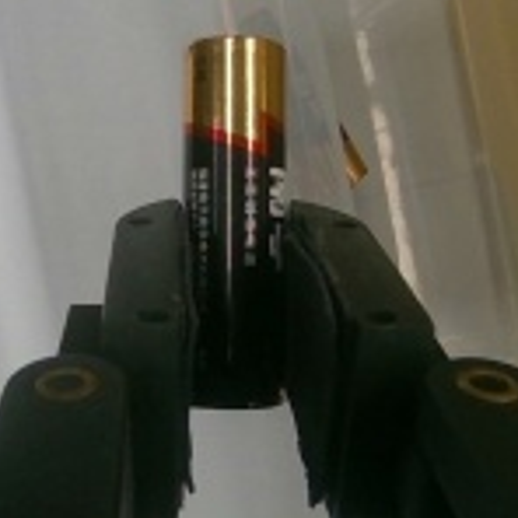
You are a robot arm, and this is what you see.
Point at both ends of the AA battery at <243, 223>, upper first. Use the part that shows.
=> <246, 36> and <239, 408>
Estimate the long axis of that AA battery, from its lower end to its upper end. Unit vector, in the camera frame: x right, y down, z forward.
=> [0.02, -0.99, -0.16]
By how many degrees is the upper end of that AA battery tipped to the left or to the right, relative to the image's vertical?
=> 1 degree right
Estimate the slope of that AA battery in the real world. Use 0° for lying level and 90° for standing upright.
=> 6 degrees
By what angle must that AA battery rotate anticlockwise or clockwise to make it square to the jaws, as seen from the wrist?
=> 0 degrees
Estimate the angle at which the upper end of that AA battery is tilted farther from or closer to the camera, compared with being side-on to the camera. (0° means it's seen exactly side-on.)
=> 7 degrees closer
